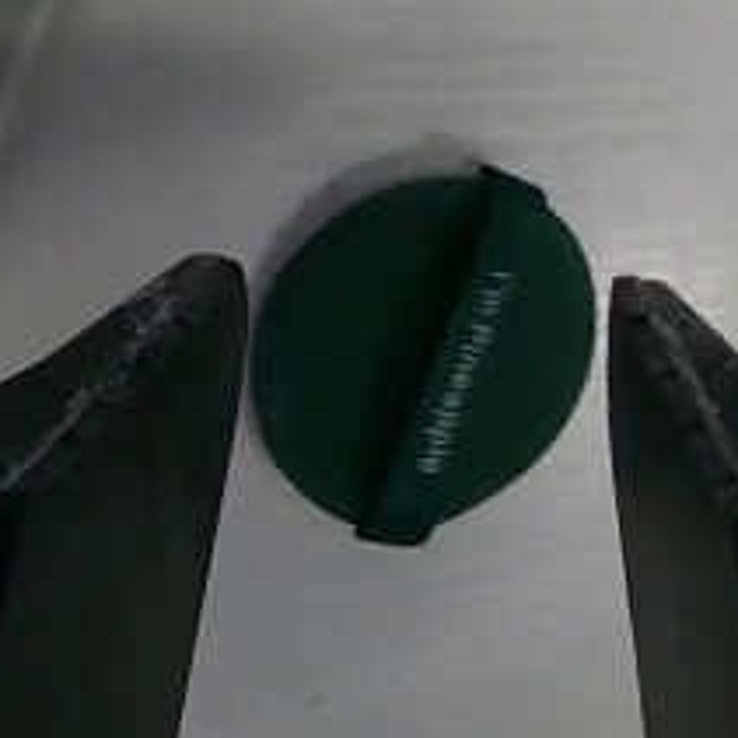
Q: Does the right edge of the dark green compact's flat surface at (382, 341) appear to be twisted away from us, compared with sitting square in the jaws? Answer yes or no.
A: Yes.
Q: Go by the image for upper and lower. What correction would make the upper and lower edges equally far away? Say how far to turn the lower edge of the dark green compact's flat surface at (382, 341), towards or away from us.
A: Turn it 18 degrees towards us.
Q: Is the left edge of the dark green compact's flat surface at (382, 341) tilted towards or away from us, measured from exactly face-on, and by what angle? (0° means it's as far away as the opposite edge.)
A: 17 degrees towards us.
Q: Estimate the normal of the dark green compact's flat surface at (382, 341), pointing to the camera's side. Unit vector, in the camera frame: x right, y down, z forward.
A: [0.27, 0.32, -0.91]
